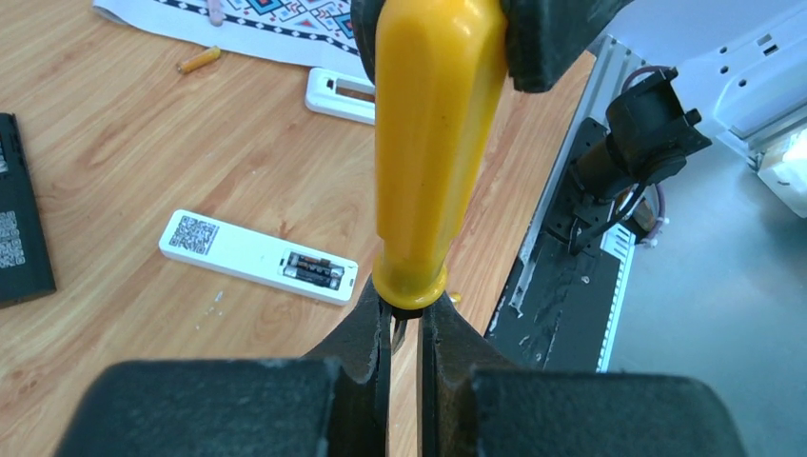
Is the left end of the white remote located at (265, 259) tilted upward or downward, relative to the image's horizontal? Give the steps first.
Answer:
Ends: left (164, 228); right (354, 287)
Result: up
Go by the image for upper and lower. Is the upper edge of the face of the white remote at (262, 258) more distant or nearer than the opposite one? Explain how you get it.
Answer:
Normal (right, down, forward): (0.33, -0.38, -0.87)
Result: more distant
